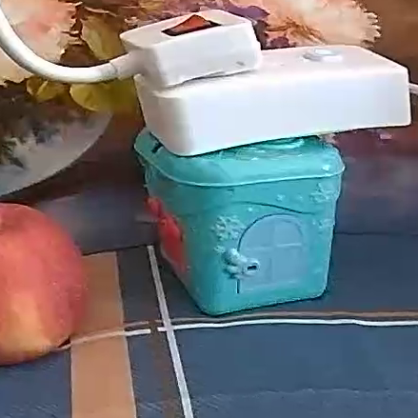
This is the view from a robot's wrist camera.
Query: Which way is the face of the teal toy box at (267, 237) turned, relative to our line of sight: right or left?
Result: right
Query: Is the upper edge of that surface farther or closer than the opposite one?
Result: closer
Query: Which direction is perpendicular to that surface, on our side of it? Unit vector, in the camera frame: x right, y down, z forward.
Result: (0.35, 0.45, -0.82)
